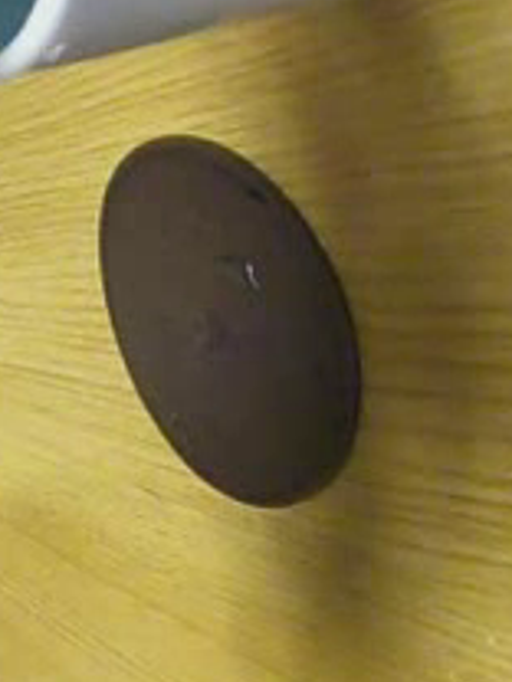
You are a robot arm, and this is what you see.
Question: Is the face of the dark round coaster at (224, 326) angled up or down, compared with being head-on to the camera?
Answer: down

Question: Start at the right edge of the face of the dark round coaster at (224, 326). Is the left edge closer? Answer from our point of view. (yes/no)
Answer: no

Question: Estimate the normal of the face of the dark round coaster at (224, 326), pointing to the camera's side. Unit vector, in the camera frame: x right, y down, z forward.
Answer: x=-0.74, y=0.32, z=-0.59

